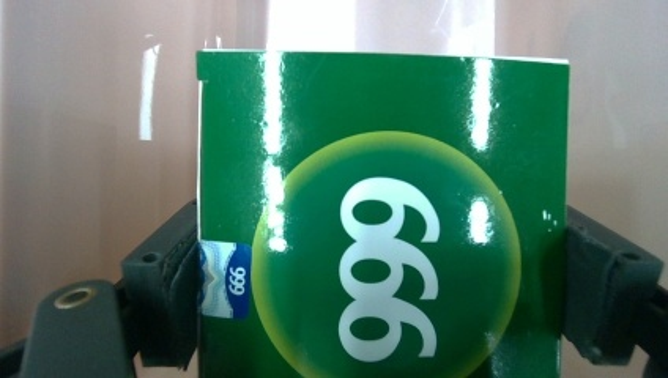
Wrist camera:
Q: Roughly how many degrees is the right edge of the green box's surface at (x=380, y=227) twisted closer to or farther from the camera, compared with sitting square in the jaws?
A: 1° closer
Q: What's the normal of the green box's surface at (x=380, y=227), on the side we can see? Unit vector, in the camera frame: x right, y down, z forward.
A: (-0.01, 0.03, -1.00)
